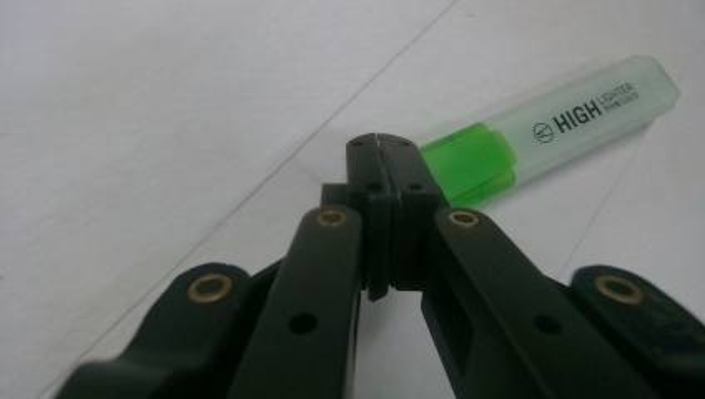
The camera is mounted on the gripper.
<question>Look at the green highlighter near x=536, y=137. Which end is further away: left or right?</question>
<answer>Right.</answer>
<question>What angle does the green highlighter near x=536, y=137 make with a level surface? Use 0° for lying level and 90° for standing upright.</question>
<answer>2°.</answer>
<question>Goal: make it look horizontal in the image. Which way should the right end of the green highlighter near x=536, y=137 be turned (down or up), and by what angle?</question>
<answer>Turn it down by 25°.</answer>
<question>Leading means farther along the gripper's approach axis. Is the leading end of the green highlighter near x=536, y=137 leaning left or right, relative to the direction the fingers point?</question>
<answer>Right.</answer>
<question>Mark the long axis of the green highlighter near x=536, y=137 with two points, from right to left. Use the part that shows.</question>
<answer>x=670, y=75 and x=435, y=183</answer>
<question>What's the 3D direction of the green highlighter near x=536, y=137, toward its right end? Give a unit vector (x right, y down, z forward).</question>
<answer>[0.89, -0.39, 0.21]</answer>
